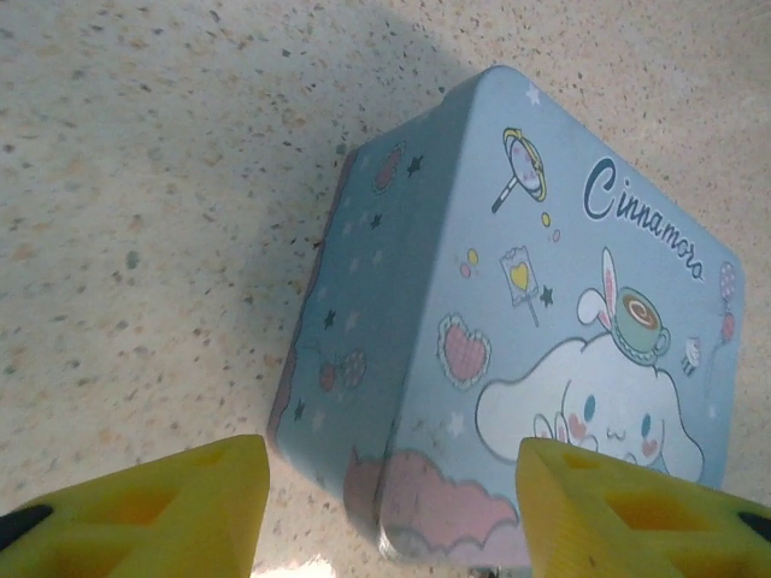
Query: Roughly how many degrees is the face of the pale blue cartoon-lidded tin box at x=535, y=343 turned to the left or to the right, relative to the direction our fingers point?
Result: right by 37°
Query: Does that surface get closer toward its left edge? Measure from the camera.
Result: yes
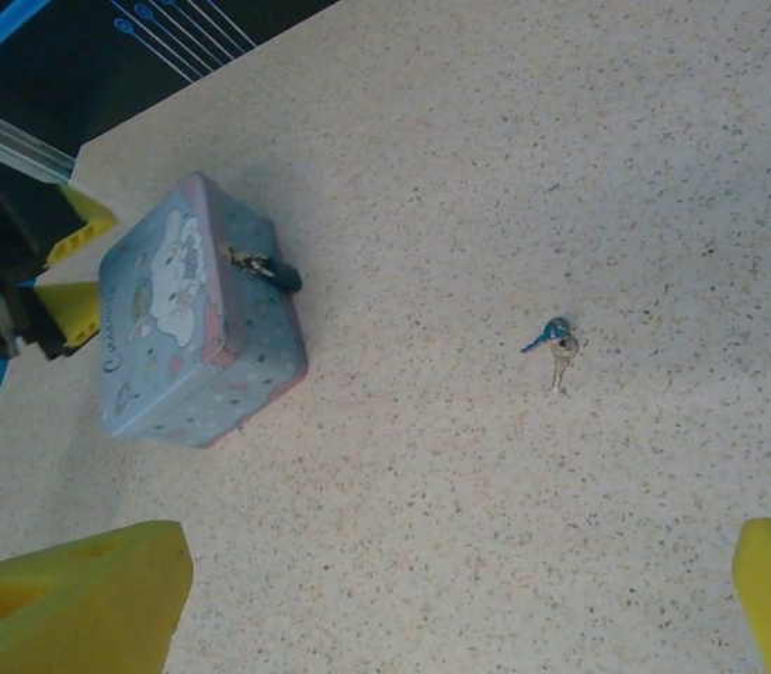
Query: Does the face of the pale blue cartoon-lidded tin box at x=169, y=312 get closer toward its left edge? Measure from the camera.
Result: no
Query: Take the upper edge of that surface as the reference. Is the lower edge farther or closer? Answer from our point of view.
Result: closer
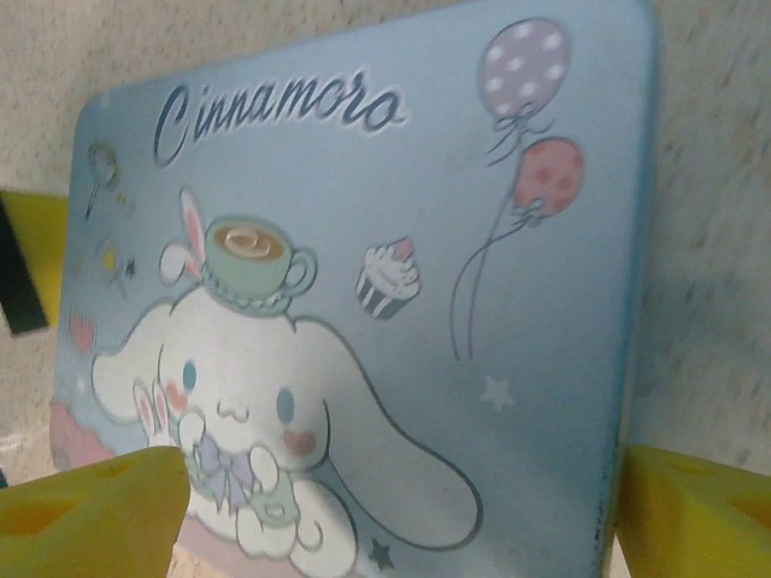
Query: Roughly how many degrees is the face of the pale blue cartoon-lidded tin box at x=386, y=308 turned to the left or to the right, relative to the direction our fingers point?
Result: left by 33°
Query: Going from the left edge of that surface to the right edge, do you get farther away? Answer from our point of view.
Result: no
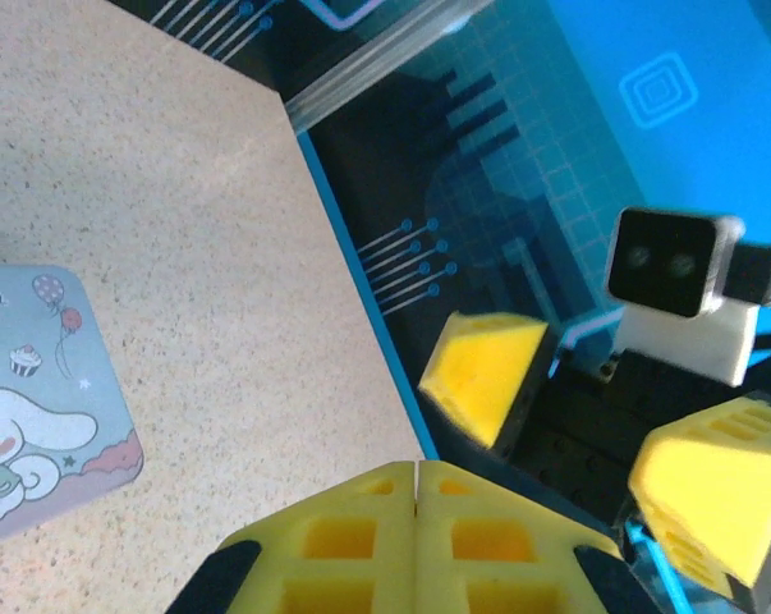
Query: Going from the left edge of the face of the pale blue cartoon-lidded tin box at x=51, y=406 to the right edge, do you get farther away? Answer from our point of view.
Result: yes
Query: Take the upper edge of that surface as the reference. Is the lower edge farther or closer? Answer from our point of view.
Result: closer
